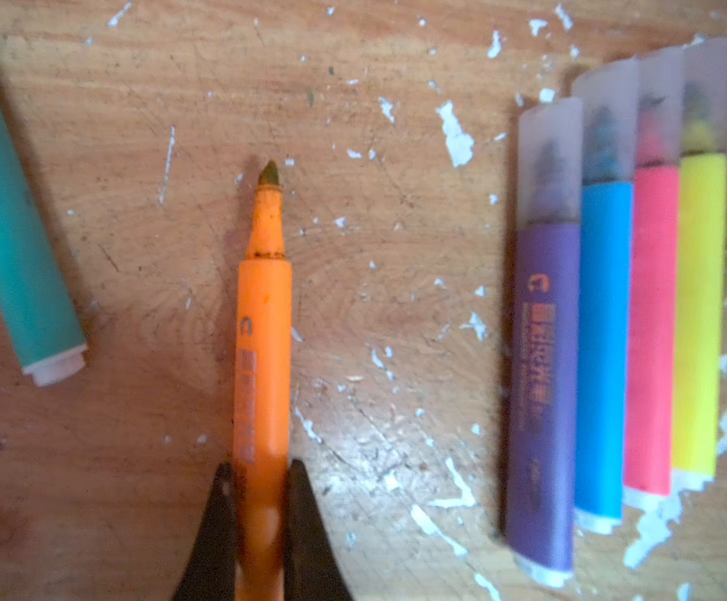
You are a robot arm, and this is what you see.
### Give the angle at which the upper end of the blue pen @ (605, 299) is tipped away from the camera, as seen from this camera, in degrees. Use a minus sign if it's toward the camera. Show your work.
Ends: upper (612, 62); lower (597, 534)
Axis, lower to upper (right, down, forward): x=0.08, y=-1.00, z=0.06
Result: 6

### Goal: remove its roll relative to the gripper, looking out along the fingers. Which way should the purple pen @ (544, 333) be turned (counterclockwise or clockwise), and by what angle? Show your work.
Ends: upper (549, 102); lower (539, 582)
Axis, lower to upper (right, down, forward): x=0.05, y=-1.00, z=0.04
Fingers: x=-0.28, y=-0.47, z=0.83
Result: Turn it 5 degrees counterclockwise.

